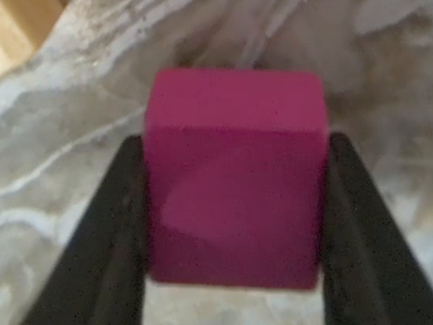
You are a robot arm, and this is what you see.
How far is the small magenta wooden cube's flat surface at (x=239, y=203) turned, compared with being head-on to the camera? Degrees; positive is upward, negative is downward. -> -39
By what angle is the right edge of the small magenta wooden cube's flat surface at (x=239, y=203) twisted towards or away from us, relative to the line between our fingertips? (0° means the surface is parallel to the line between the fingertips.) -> towards by 2 degrees
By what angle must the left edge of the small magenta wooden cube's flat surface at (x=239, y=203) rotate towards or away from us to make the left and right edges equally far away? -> turn it towards us by 2 degrees
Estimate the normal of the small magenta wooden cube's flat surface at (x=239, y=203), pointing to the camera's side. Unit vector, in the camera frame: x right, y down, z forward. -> [-0.06, 0.59, -0.81]
